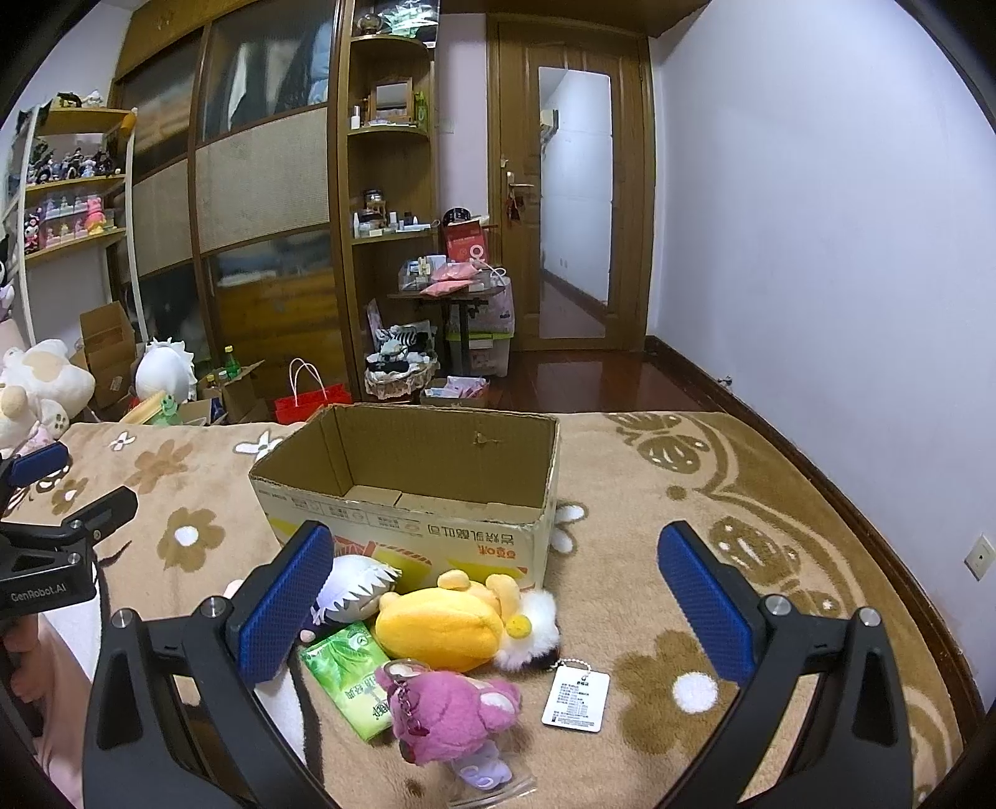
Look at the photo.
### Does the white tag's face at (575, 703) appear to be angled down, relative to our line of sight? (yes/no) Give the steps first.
Normal (right, down, forward): x=0.01, y=-0.94, z=-0.35
Result: no

